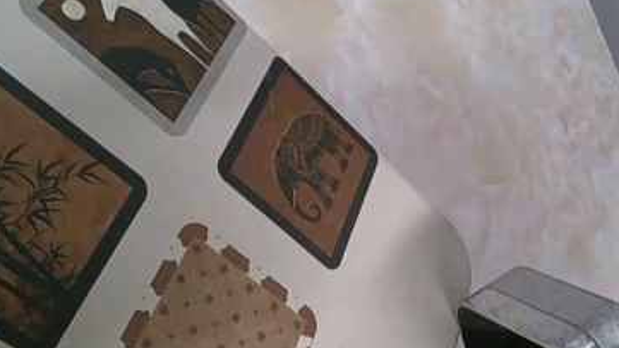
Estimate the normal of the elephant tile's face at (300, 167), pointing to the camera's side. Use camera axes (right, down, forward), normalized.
[0.64, -0.30, -0.71]
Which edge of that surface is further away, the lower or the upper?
upper
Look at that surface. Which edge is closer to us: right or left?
left
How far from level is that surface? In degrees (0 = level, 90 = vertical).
2 degrees
